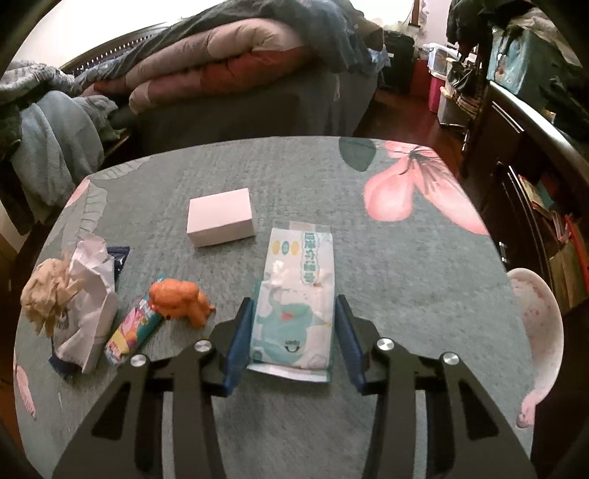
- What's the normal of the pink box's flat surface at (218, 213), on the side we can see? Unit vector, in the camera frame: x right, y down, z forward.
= (-0.02, -0.56, -0.83)
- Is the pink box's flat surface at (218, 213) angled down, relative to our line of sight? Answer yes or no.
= no
